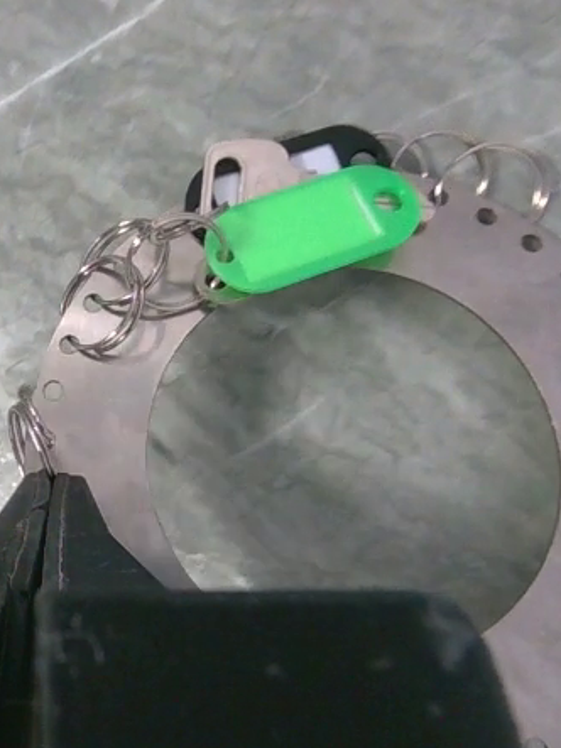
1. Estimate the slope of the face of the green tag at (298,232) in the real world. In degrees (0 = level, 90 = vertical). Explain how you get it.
Normal (right, down, forward): (0.10, -0.14, -0.99)
Up: (-0.10, -0.09, -0.99)
Result: 12°.
